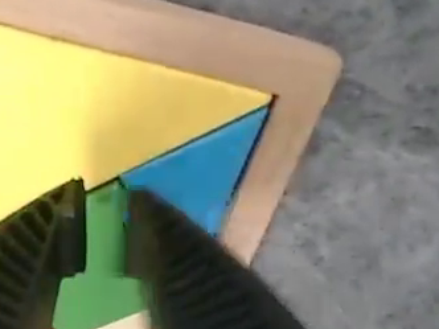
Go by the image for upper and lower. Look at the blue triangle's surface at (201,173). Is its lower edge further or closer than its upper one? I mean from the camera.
Further.
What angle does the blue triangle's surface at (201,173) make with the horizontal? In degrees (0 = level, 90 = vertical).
5°.
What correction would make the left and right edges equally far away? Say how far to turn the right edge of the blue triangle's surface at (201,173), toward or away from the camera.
Turn it toward the camera by 11°.
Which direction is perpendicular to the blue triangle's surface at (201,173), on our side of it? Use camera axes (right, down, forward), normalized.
x=0.18, y=0.56, z=-0.81
